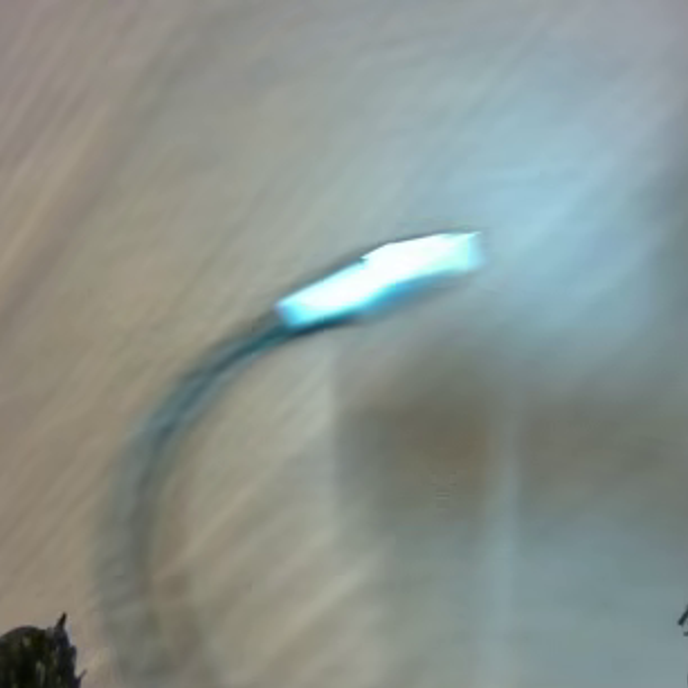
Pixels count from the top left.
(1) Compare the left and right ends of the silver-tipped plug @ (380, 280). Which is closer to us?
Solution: Right.
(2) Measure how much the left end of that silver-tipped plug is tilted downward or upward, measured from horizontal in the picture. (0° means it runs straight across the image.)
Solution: 23 degrees down.
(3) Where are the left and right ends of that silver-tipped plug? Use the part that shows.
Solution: (280, 322) and (481, 238)
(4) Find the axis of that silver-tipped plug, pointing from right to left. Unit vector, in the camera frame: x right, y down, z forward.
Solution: (-0.84, 0.33, 0.43)
